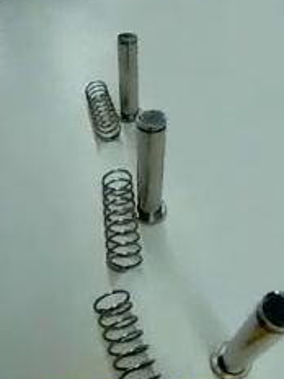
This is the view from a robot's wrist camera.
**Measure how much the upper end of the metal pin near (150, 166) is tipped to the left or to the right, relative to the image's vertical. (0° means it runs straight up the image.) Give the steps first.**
Ends: upper (151, 110); lower (150, 222)
Result: 0 degrees.

